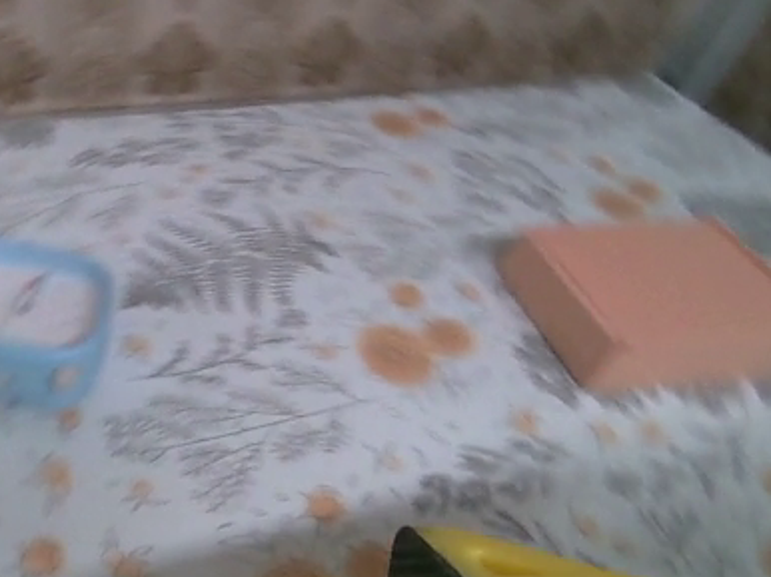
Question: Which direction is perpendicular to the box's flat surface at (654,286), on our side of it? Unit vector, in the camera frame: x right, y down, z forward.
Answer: (0.31, -0.71, -0.63)

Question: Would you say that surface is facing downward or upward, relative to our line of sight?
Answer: upward

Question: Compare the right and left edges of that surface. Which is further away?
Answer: the right edge

